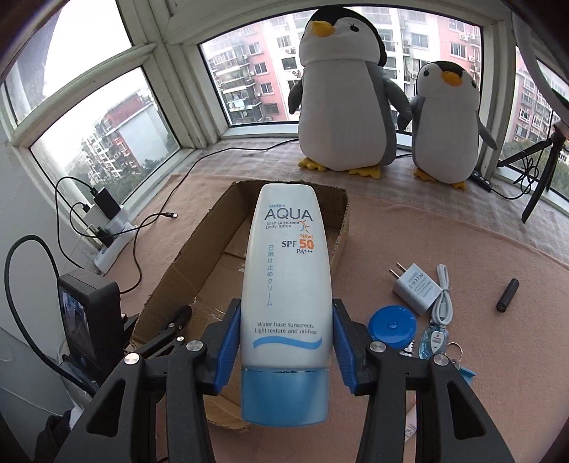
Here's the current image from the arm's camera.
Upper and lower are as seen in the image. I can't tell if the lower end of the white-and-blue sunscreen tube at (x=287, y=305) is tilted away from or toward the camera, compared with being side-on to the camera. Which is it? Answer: toward
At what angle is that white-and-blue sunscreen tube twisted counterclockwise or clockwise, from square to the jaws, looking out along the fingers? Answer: 0 degrees
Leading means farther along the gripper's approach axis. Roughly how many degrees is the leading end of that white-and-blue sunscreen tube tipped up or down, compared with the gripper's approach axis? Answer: 50 degrees up
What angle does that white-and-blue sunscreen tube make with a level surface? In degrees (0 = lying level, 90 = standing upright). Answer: 11 degrees
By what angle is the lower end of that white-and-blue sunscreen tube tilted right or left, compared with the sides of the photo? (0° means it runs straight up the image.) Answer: 0 degrees
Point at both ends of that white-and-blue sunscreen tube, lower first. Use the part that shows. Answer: (x=287, y=426) and (x=287, y=183)
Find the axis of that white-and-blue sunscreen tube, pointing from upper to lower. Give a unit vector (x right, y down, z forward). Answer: [0.00, 0.87, -0.50]
